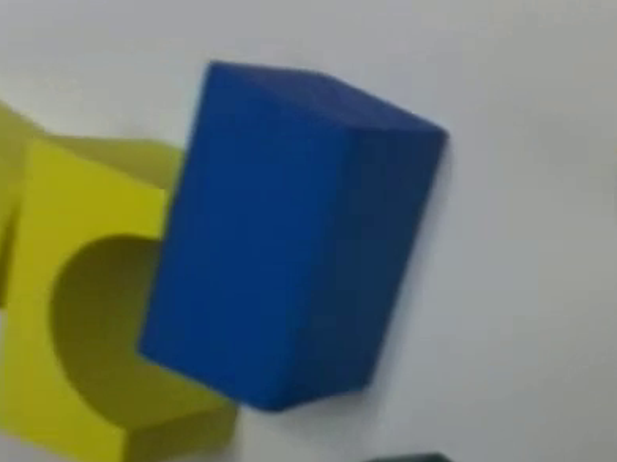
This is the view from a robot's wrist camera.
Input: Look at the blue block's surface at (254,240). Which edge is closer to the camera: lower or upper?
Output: The upper edge.
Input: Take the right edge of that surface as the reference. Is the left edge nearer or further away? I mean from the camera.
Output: Further away.
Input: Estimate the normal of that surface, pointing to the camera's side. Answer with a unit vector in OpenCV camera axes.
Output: (-0.55, 0.12, -0.83)
